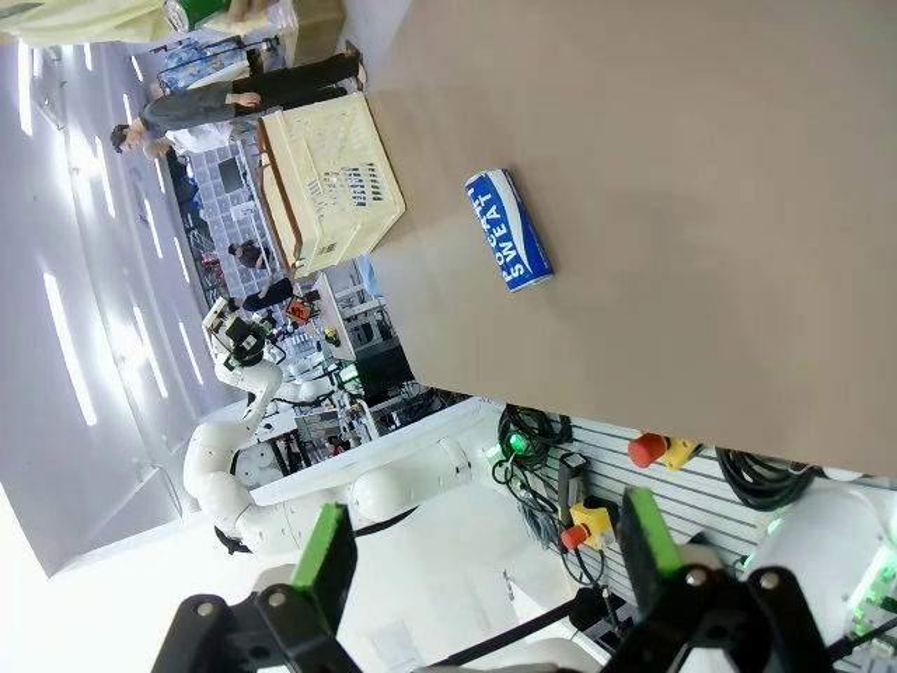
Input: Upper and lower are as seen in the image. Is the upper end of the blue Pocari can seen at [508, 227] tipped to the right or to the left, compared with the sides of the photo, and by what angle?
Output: 25° left
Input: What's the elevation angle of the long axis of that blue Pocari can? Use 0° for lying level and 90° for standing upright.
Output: 0°
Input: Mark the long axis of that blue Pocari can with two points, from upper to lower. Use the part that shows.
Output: [482, 172] and [533, 283]
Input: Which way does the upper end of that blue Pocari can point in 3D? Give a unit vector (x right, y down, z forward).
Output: (-0.39, -0.92, 0.04)
